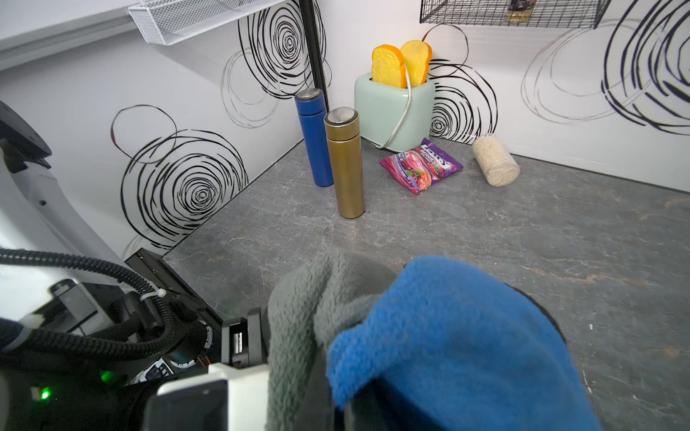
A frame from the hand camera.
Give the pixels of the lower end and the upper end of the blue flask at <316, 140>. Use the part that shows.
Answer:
<324, 186> and <307, 88>
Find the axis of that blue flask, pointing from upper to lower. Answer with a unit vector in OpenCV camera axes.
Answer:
(0.08, 0.68, 0.73)
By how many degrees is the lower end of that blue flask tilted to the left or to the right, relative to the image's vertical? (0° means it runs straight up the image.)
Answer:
10 degrees right
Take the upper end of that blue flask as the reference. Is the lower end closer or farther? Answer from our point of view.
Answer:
Farther
